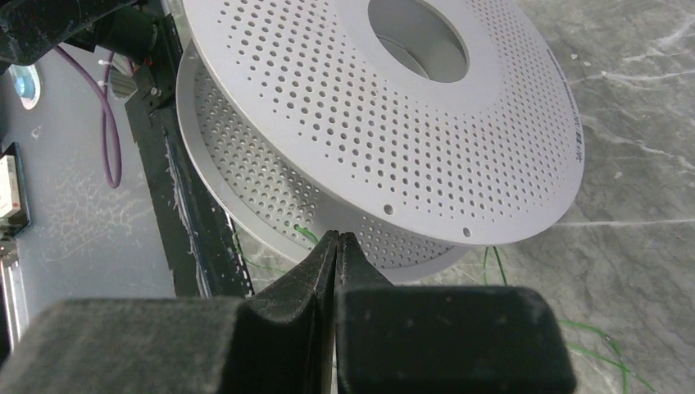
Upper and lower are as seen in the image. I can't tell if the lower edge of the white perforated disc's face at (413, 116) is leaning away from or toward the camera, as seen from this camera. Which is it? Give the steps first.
Normal (right, down, forward): [0.38, -0.36, -0.85]
Result: Toward.
